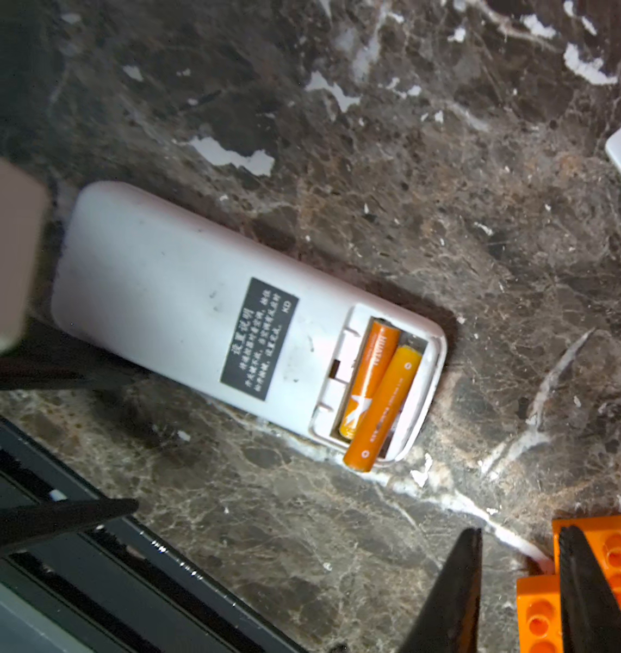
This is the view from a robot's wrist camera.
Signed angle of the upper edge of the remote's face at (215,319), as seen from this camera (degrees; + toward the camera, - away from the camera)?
7

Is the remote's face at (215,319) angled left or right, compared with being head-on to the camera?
left

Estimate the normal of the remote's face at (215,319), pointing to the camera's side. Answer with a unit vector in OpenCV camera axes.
x=-0.49, y=0.10, z=-0.87

